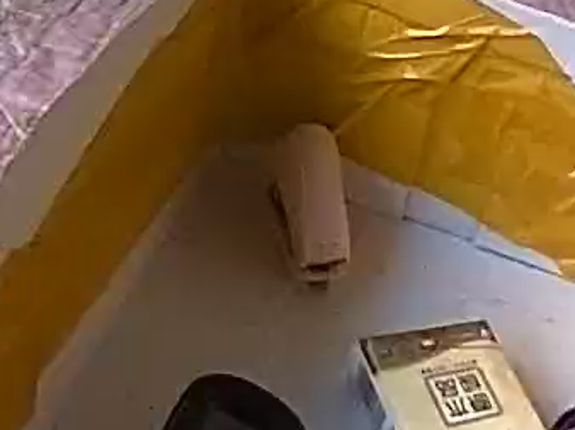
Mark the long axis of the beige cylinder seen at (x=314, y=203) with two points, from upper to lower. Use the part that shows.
(x=302, y=123) and (x=327, y=284)
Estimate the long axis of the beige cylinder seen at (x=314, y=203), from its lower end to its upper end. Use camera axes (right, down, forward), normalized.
[-0.16, -0.95, 0.27]
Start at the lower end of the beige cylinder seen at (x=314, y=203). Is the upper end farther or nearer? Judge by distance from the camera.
Farther.
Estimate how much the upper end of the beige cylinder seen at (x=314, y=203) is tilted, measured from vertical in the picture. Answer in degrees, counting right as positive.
-9
